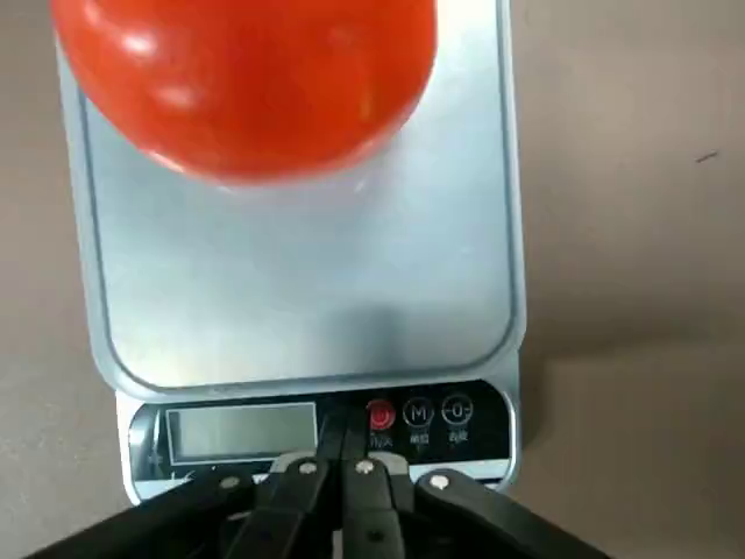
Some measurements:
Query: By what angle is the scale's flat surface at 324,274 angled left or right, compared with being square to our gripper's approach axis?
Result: 4 deg right
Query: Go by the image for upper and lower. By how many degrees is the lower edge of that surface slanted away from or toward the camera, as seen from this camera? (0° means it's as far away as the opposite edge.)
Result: 2 deg away
